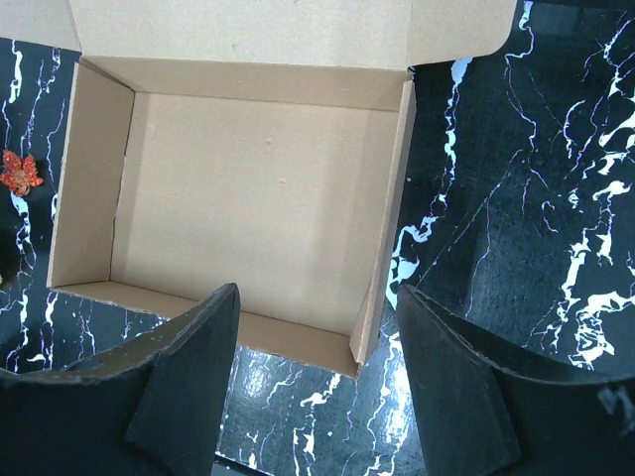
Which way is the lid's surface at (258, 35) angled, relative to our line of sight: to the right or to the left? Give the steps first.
Normal (right, down, forward): (-0.30, 0.44, -0.85)
Result: Left
